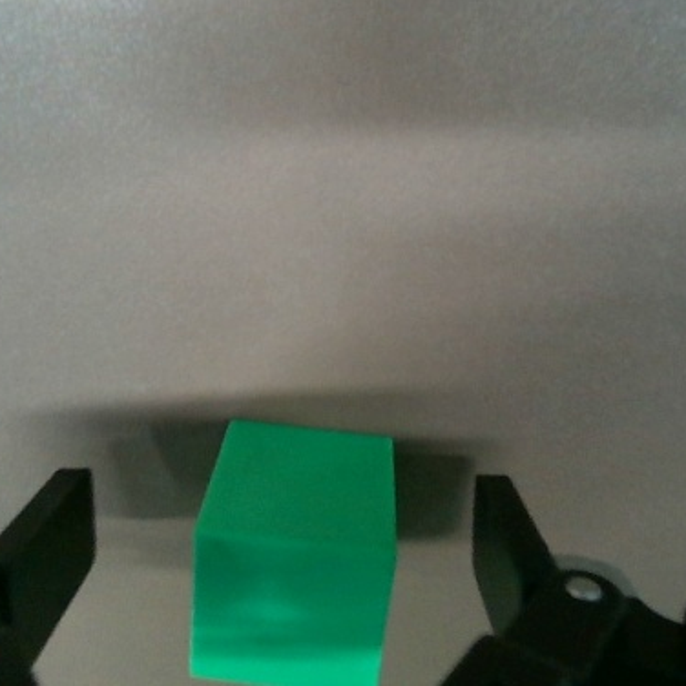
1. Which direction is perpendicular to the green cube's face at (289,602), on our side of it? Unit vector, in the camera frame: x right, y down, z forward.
(-0.05, 0.38, -0.92)
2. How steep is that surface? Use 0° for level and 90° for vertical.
5 degrees
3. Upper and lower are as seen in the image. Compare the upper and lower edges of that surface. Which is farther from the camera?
Lower
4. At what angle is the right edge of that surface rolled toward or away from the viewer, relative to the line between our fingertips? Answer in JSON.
{"direction": "toward", "degrees": 4}
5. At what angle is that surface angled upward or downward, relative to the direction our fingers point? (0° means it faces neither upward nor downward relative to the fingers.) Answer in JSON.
{"direction": "down", "degrees": 10}
